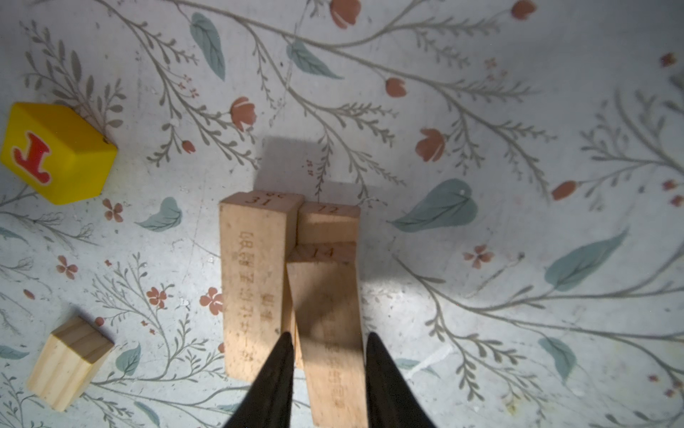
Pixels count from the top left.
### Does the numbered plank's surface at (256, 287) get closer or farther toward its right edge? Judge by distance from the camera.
closer

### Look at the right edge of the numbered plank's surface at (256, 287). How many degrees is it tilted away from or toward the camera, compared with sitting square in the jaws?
toward by 10°

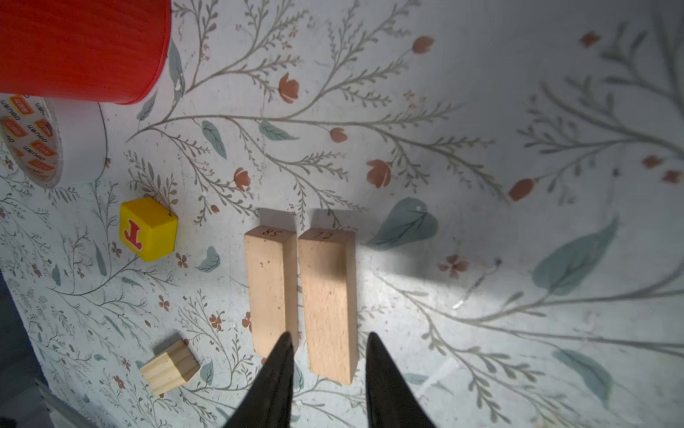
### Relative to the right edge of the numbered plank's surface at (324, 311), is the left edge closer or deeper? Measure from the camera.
deeper

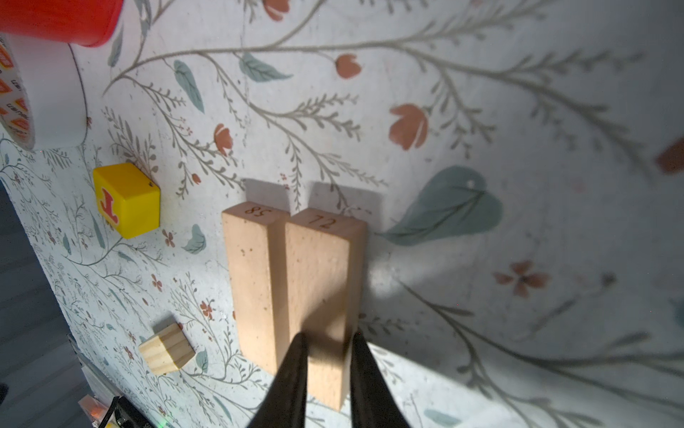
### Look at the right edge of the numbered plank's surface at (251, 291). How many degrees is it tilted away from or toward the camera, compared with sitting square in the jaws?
toward by 29°

